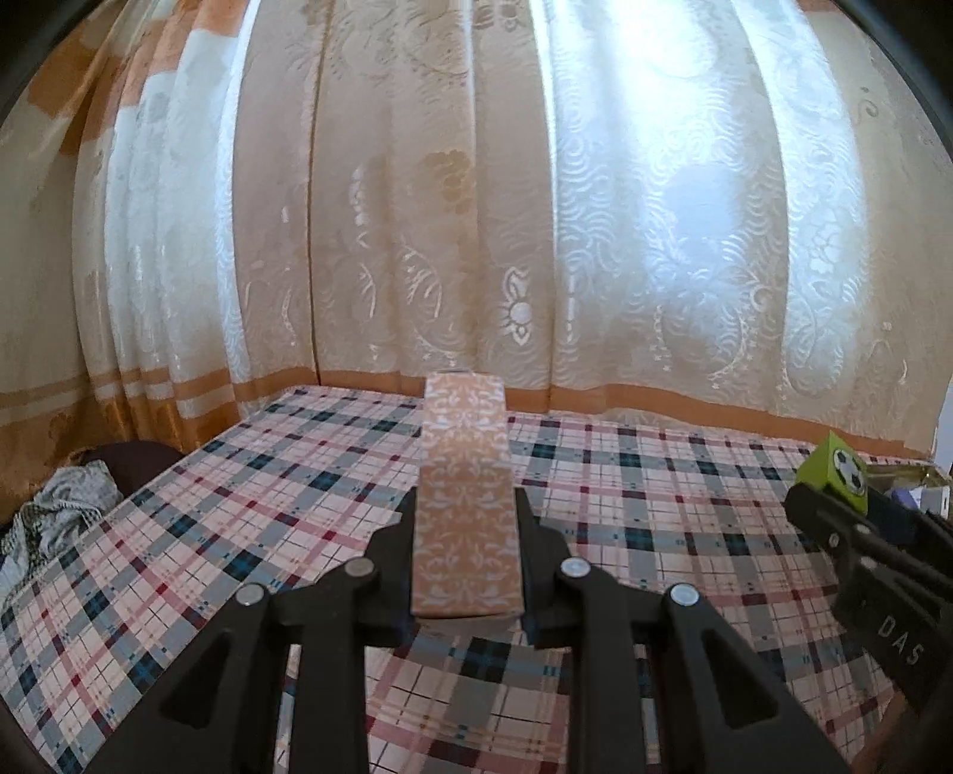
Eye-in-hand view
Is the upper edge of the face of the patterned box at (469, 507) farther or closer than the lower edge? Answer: Farther.
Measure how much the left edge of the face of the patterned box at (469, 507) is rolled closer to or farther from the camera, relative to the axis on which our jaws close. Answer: 1 degree closer.
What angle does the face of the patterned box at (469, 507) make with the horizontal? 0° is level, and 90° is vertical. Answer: 24 degrees.
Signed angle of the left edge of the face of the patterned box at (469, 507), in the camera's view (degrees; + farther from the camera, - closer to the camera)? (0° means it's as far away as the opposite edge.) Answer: -2
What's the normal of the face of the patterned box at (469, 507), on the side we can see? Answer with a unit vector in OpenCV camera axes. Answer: [0.05, -0.70, -0.71]
